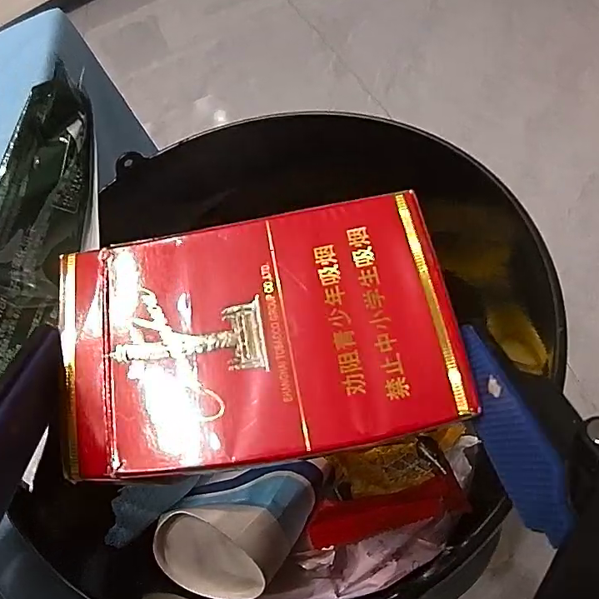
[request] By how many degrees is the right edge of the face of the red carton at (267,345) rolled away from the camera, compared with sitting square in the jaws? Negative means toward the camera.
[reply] -7
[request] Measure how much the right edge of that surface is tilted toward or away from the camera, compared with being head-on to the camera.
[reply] Toward by 7 deg
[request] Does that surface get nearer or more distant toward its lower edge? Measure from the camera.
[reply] Nearer
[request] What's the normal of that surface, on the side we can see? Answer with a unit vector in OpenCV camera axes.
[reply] [-0.06, -0.36, -0.93]
